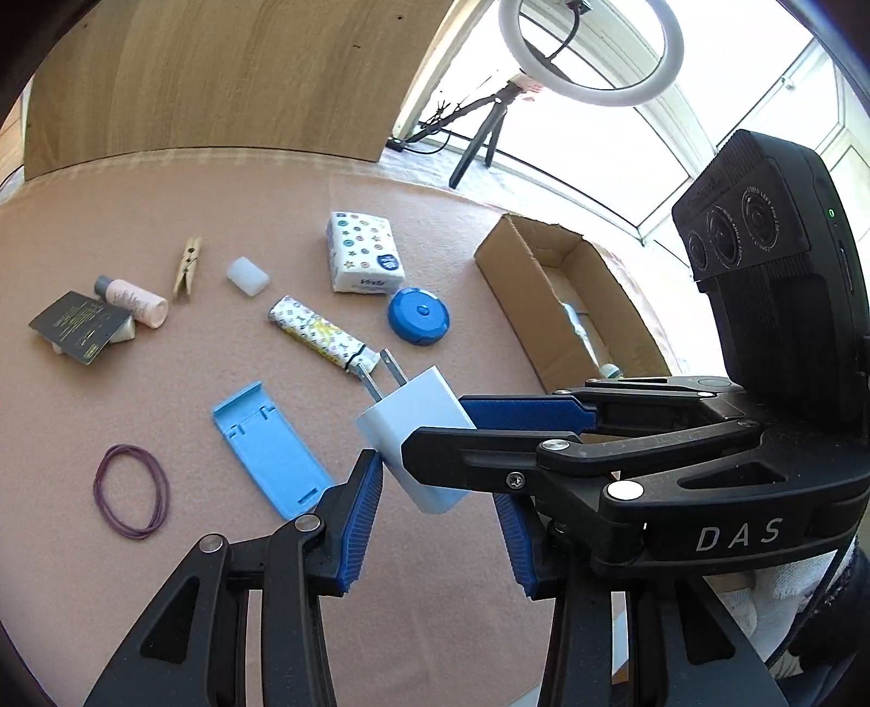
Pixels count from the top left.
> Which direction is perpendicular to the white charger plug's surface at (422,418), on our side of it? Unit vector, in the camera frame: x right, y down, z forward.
[0.30, -0.33, -0.90]
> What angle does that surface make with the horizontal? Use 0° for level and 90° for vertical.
16°.
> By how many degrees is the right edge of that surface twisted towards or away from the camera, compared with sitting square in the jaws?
17° away.
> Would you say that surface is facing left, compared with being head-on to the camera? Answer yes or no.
No.
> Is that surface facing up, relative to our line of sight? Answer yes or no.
Yes.
